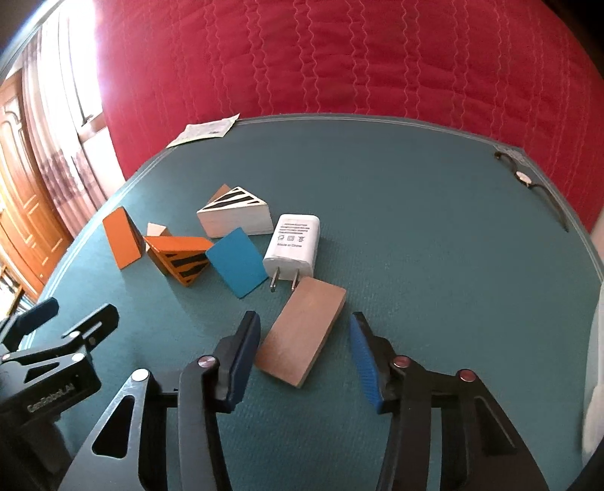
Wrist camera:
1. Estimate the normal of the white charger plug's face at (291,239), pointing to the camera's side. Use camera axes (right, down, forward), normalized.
(-0.10, -0.69, -0.72)
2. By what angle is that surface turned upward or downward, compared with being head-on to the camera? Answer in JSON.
{"direction": "up", "degrees": 45}
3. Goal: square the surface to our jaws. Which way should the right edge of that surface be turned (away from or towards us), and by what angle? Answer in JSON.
{"turn": "away", "degrees": 5}
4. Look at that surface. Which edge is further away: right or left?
the left edge
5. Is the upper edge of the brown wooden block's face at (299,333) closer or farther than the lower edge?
farther
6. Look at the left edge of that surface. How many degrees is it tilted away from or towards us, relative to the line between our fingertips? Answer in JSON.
{"direction": "away", "degrees": 6}
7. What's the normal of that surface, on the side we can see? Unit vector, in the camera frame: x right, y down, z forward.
(-0.11, -0.65, -0.75)
